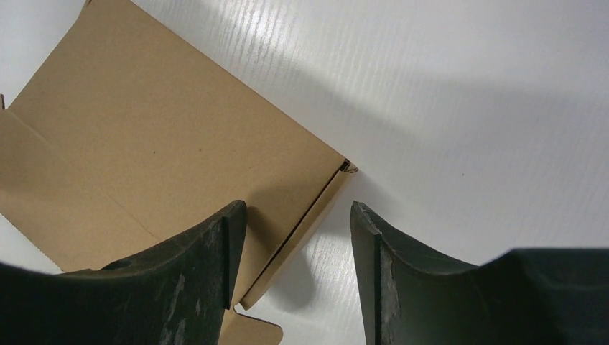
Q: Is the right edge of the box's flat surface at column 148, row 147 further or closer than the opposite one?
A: closer
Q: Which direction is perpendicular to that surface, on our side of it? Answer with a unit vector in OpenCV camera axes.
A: (-0.16, -0.05, -0.99)
